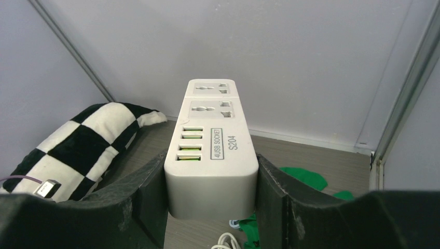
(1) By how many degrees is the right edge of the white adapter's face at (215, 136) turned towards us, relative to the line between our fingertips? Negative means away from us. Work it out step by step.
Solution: Normal (right, down, forward): x=0.00, y=-0.87, z=-0.49
Line between the fingertips: x=1.00, y=0.00, z=0.02
Result: 0
